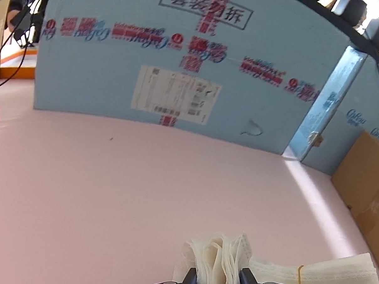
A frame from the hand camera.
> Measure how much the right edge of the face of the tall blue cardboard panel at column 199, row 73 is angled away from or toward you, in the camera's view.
6° away from me
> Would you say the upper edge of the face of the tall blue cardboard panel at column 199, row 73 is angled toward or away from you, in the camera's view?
toward me
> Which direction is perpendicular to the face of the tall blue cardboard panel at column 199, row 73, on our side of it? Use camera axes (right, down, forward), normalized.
[0.08, 0.49, -0.87]
